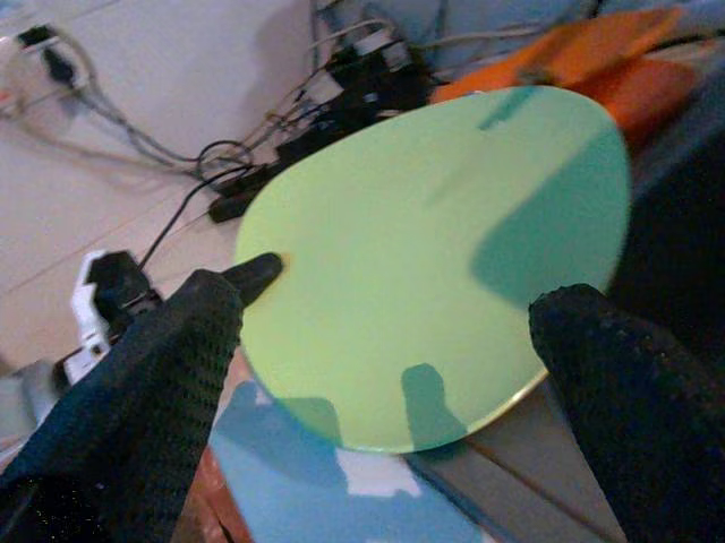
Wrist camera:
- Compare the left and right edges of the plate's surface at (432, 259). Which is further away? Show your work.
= Normal (right, down, forward): [-0.50, -0.55, -0.67]
Result: The left edge.
